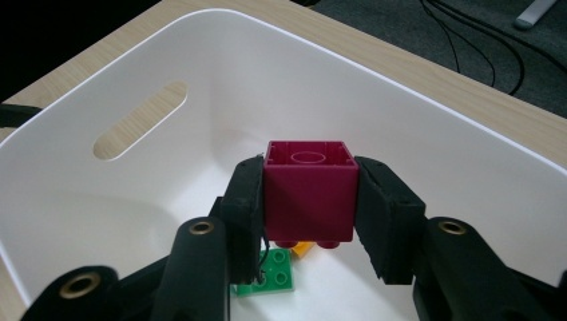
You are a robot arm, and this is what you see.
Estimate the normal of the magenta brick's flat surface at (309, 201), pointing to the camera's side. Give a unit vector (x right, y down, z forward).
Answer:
(-0.04, 0.25, -0.97)
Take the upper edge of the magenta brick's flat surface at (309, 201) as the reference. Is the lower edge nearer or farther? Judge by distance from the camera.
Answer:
farther
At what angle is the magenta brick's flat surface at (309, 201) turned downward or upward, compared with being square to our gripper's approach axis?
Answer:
4° up
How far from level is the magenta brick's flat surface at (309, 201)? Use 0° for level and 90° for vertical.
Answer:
45°
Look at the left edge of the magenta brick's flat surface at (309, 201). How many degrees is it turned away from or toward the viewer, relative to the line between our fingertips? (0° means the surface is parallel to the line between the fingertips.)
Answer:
3° away
